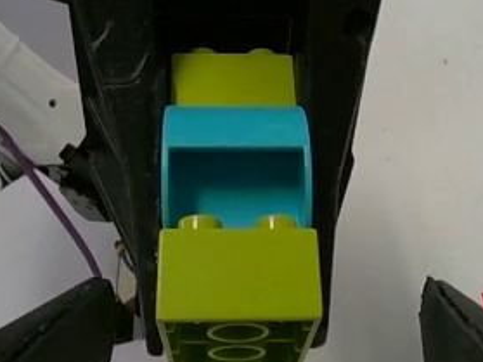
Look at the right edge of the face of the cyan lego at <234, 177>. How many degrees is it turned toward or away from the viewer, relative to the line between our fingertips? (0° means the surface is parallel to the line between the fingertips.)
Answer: Away from the viewer by 8 deg.
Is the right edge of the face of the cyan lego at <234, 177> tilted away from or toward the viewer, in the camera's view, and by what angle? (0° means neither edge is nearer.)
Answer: Away from the viewer by 3 deg.
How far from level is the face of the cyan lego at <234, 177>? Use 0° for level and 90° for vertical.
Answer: 49 deg.
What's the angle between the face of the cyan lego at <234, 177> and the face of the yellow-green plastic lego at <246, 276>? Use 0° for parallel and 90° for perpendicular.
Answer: 13 deg.
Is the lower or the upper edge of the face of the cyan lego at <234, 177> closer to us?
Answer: The lower edge.
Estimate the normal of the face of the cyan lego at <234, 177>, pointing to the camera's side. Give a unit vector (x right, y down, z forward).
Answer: [0.05, -0.23, -0.97]
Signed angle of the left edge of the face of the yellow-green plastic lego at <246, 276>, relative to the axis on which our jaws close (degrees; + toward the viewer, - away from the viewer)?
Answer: 6
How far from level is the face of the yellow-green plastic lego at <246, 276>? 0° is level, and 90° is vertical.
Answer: 41 deg.
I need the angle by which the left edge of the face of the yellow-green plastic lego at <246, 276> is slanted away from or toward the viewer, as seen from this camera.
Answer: Toward the viewer by 2 deg.
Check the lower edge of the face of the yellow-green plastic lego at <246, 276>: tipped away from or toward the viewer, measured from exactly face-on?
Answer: Toward the viewer.
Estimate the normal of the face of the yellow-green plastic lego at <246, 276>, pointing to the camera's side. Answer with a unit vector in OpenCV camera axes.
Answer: [0.03, -0.44, -0.90]
